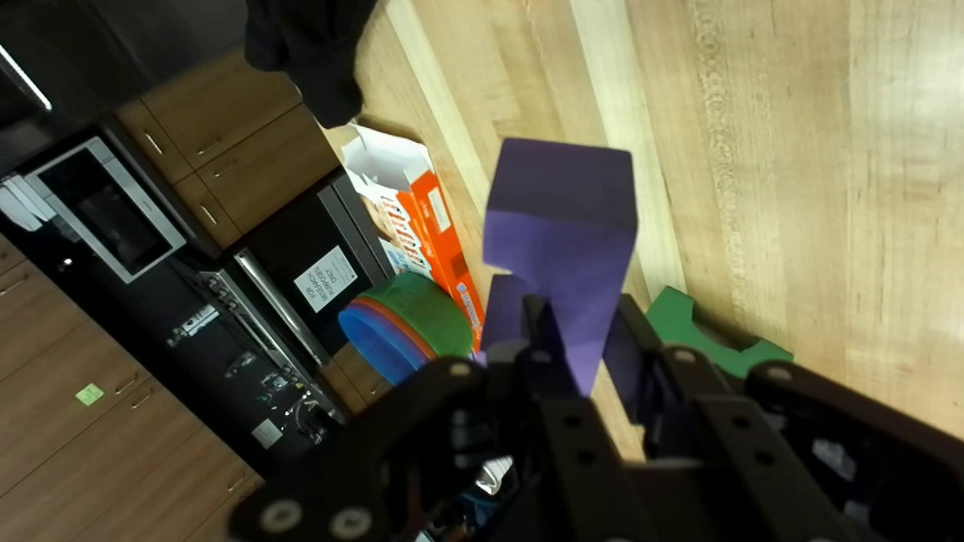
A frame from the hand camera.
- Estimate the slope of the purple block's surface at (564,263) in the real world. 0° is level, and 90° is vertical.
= 35°.
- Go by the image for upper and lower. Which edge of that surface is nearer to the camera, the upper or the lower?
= Upper.
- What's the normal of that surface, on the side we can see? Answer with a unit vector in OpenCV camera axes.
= [-0.20, 0.55, -0.81]
